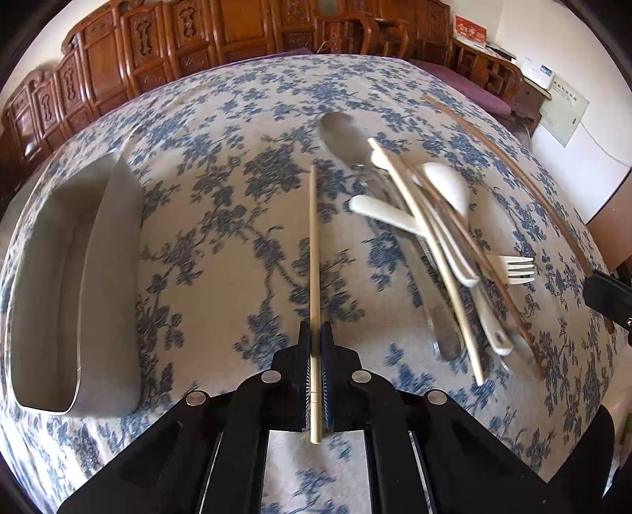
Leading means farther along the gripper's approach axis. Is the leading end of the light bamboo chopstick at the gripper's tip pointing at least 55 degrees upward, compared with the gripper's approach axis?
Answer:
no
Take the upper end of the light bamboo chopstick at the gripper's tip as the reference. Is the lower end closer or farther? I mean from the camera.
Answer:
closer
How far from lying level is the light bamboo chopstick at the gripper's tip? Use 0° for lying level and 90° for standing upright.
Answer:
3 degrees
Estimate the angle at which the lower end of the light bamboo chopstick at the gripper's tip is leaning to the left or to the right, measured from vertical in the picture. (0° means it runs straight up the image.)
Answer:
right by 1 degree
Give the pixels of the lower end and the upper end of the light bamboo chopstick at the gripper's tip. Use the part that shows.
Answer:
<317, 443> and <313, 165>
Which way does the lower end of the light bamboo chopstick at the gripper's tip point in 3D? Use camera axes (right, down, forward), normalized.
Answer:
x=0.02, y=0.84, z=-0.54
